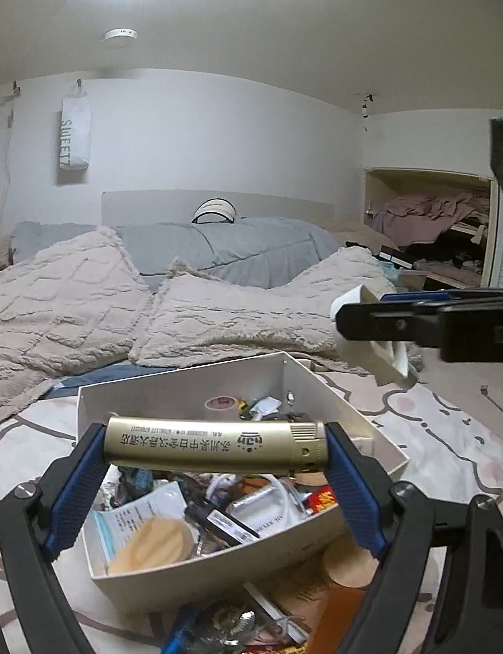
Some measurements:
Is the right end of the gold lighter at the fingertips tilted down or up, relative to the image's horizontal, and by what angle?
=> 1 deg down.
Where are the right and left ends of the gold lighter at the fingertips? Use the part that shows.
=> (327,445) and (104,441)
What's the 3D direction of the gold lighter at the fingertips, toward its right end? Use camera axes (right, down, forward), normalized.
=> [1.00, 0.00, 0.06]
